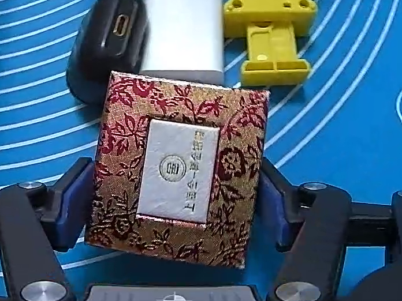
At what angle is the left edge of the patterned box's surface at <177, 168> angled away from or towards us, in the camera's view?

away by 3°

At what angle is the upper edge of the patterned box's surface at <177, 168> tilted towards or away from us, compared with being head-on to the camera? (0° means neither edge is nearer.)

towards by 5°

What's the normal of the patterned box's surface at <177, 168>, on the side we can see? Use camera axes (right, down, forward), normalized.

x=0.01, y=0.04, z=-1.00

